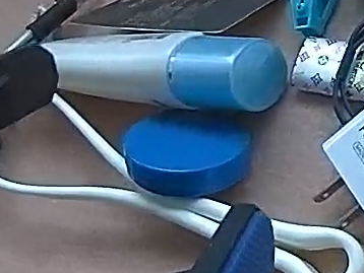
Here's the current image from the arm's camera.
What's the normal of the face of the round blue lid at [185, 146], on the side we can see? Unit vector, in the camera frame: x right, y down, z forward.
x=-0.12, y=-0.83, z=-0.55
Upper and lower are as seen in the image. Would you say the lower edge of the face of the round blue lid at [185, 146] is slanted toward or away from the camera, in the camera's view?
toward
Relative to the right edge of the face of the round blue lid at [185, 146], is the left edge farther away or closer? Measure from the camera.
farther away
